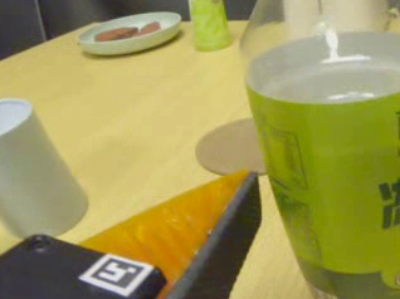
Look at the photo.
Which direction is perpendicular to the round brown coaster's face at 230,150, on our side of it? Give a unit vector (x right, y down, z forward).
x=-0.23, y=-0.81, z=-0.54

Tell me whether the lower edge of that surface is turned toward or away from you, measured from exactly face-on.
toward

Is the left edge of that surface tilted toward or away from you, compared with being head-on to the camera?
away

